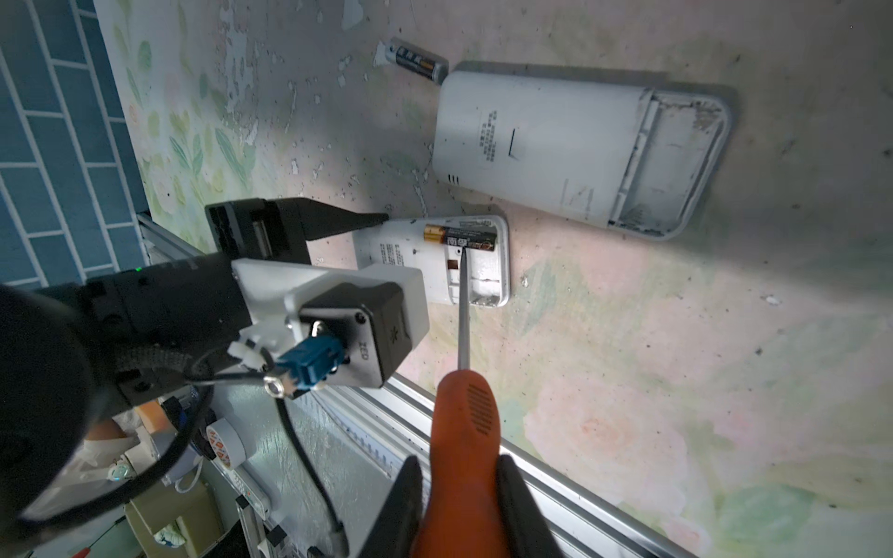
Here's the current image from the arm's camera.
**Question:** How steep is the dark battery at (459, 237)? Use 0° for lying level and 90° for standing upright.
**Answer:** 6 deg

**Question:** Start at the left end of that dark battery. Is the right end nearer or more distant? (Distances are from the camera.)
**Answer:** nearer

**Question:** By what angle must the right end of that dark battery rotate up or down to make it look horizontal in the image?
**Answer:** turn it up by 8 deg

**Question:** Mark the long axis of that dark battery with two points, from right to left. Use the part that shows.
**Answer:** (496, 242) and (423, 232)

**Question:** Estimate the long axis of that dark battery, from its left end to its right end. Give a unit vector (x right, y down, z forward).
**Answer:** [0.89, 0.16, -0.42]

